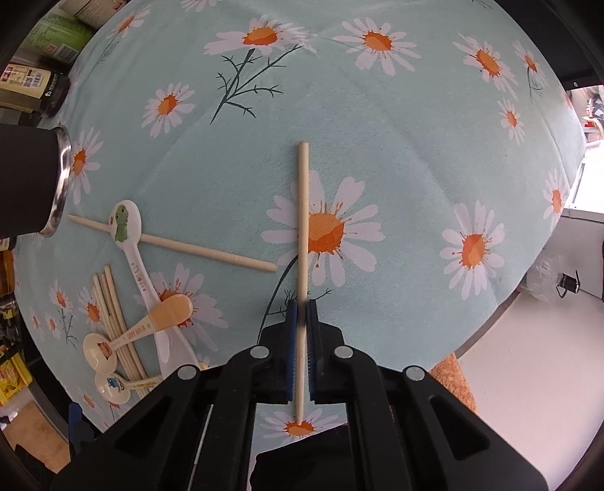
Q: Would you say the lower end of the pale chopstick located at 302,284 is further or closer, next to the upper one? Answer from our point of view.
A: further
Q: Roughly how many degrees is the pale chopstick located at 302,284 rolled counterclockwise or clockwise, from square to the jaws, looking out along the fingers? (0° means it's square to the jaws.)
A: 0°
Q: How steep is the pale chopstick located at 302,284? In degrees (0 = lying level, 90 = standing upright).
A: 0°
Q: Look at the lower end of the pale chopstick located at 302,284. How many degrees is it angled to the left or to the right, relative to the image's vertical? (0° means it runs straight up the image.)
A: to the left by 1°
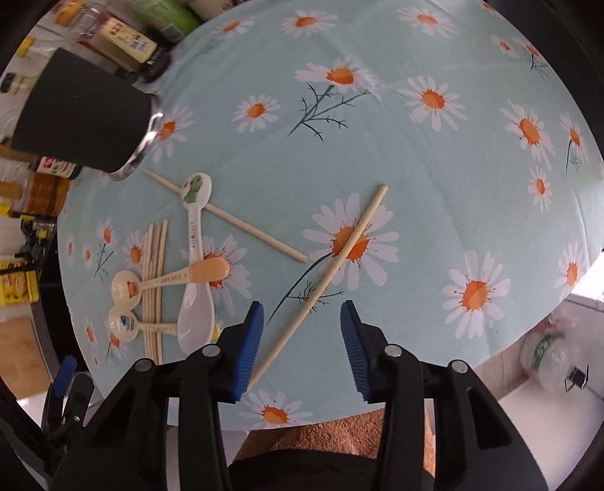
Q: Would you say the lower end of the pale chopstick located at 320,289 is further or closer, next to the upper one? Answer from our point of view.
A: further
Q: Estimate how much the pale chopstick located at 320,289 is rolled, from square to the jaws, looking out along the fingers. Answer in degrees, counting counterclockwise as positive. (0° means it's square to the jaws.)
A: -32
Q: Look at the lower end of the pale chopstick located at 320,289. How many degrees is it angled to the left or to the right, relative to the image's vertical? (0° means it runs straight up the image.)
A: to the left by 35°
